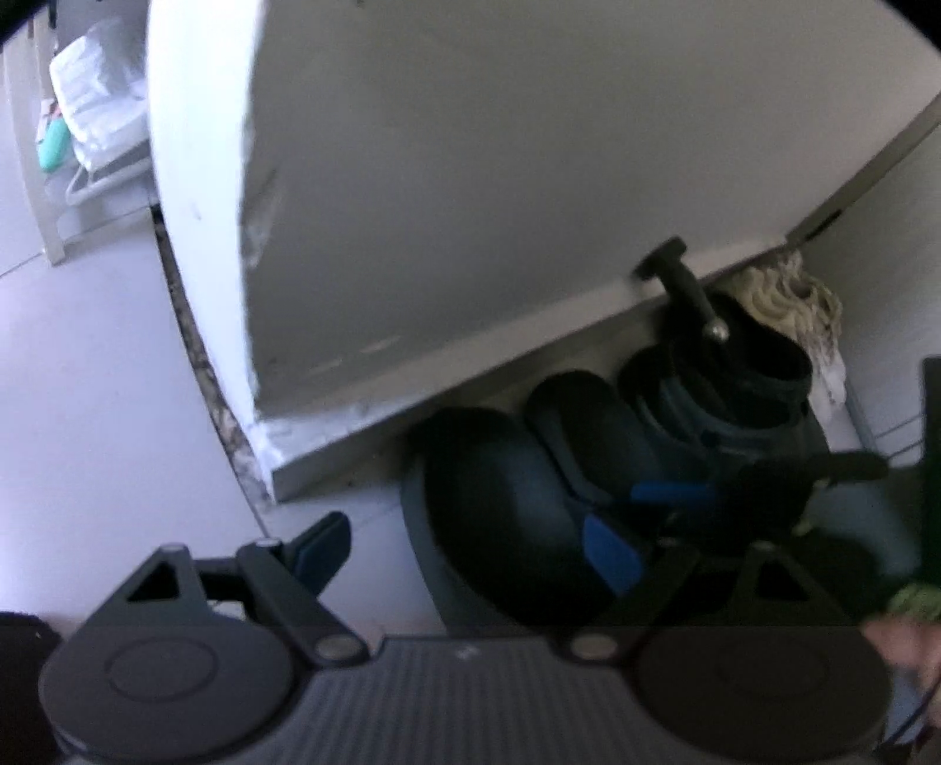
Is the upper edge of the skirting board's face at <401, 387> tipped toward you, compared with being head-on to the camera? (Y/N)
N
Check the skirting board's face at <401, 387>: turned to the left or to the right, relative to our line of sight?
To the right
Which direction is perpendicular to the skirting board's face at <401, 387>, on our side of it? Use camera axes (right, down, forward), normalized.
[0.54, -0.14, -0.83]
